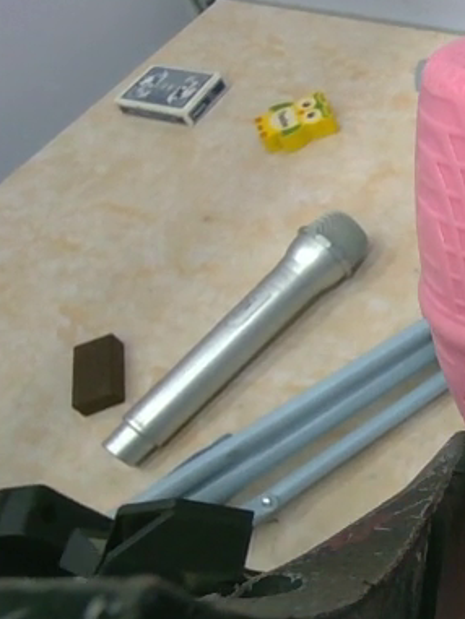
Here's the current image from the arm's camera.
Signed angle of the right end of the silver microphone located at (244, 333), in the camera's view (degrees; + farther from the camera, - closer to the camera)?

5

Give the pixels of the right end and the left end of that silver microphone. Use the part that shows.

(357, 223) and (117, 457)

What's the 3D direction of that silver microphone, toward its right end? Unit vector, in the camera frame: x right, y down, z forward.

x=0.69, y=-0.72, z=0.10

